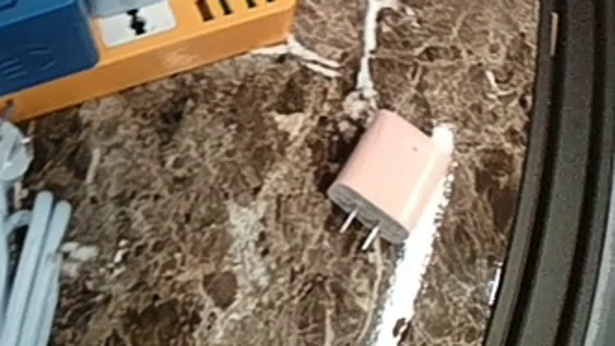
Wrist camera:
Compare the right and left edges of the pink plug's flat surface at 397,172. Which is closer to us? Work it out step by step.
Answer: Normal (right, down, forward): x=0.21, y=-0.28, z=-0.94
Result: Left
